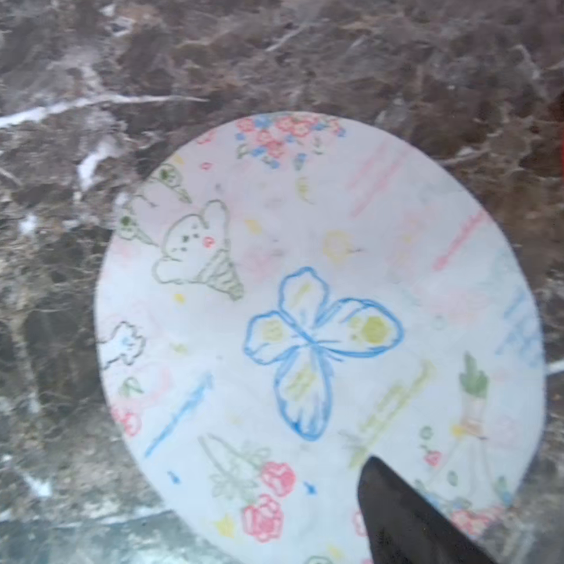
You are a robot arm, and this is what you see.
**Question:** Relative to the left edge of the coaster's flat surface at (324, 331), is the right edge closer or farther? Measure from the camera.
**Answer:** farther

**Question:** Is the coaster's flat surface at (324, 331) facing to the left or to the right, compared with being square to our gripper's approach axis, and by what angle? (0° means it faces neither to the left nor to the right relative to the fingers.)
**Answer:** left by 6°

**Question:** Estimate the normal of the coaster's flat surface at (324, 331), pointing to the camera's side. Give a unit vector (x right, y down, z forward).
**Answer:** (0.20, 0.05, -0.98)

